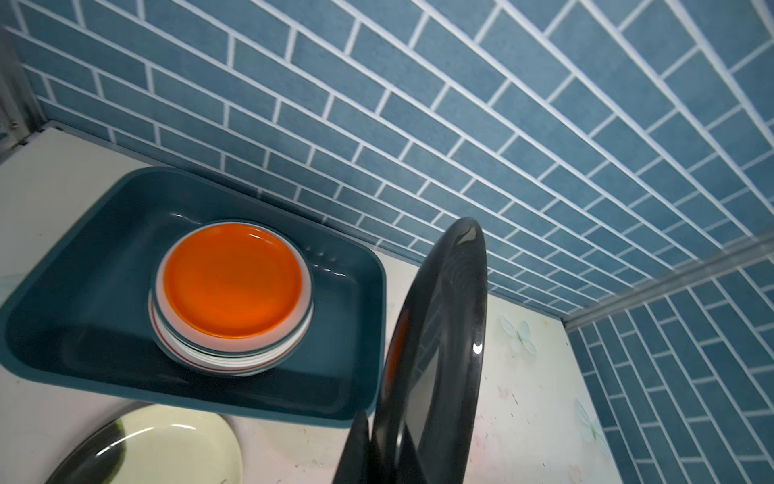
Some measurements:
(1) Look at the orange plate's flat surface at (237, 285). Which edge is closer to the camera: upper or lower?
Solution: Lower
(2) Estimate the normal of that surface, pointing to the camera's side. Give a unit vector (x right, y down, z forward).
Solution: (0.49, -0.56, -0.67)
